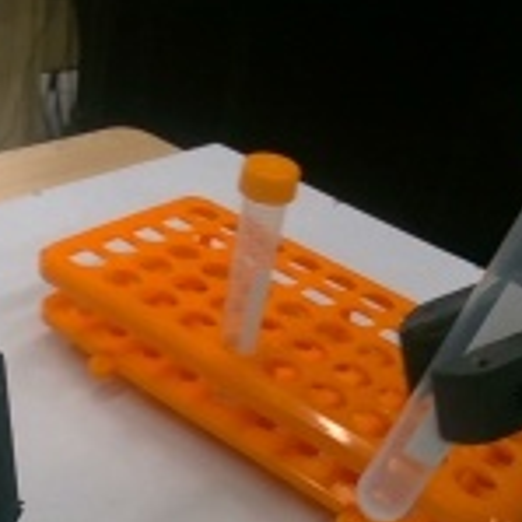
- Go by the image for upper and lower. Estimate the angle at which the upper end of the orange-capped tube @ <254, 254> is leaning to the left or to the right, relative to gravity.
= 2° to the left
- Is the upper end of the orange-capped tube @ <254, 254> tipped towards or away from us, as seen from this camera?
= towards us
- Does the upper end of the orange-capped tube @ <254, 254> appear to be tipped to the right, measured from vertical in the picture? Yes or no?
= yes
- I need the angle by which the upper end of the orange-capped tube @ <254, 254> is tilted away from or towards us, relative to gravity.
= 3° towards us
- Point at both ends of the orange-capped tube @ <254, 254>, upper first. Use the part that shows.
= <273, 152> and <236, 351>
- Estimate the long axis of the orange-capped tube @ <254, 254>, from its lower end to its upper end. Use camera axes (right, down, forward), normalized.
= (0.17, -0.84, -0.51)
